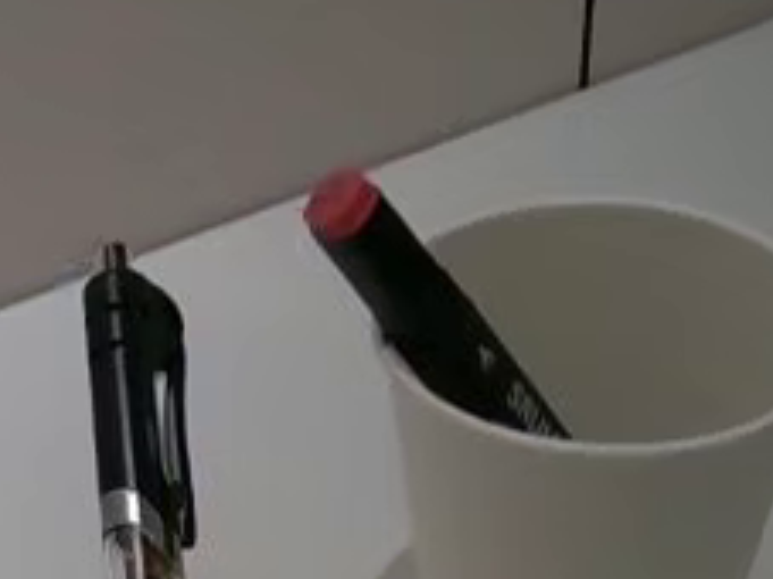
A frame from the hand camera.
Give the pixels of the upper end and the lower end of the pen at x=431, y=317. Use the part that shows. x=316, y=186 and x=548, y=452
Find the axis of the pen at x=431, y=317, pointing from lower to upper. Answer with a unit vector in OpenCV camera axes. (-0.54, -0.62, -0.56)
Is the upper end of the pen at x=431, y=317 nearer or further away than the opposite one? Nearer
